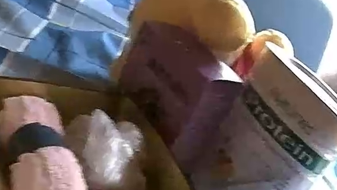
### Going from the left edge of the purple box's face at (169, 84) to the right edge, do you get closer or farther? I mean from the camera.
Closer

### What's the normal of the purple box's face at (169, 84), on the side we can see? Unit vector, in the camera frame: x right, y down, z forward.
[-0.67, -0.06, -0.74]

